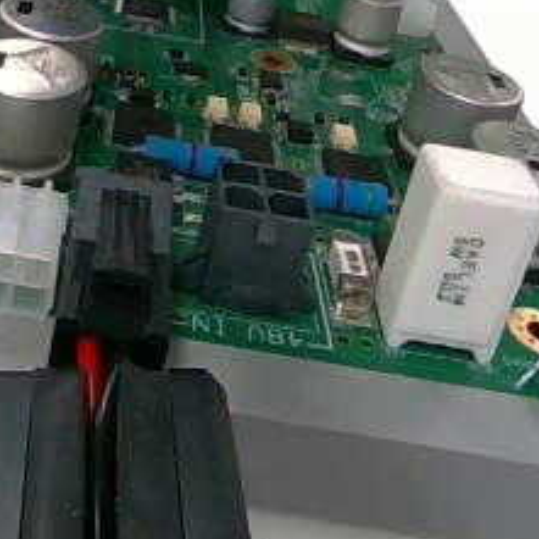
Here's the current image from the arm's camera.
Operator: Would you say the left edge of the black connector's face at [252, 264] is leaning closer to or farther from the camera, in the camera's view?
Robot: closer
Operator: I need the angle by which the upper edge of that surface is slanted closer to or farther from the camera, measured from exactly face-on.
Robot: closer by 38 deg
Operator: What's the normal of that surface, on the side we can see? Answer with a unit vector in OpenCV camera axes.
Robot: (0.13, 0.61, -0.78)
